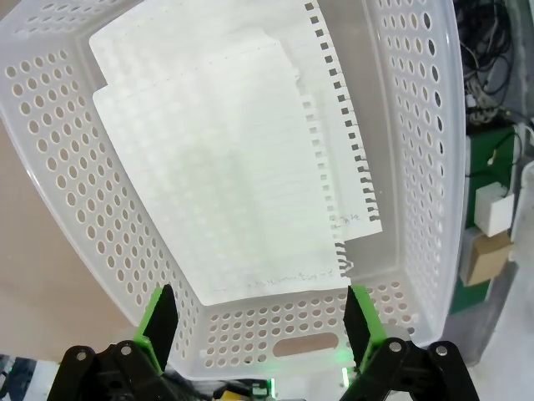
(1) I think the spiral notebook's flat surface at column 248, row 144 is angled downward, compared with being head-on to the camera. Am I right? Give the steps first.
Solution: Normal (right, down, forward): (-0.02, 0.52, -0.86)
Result: yes
